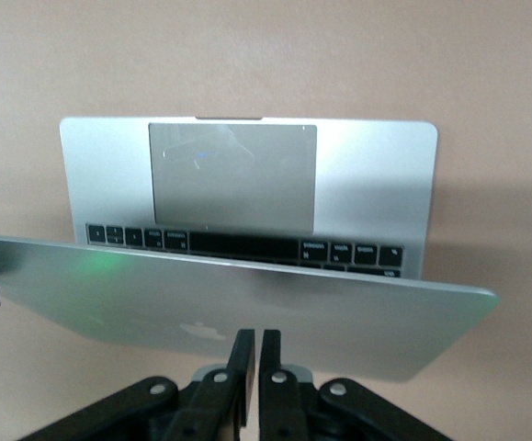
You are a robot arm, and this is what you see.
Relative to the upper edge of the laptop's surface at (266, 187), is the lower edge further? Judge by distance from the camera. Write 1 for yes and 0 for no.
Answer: 1
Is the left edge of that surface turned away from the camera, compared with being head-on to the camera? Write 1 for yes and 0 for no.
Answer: 1
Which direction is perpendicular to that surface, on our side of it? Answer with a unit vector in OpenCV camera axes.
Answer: [-0.23, 0.24, -0.94]
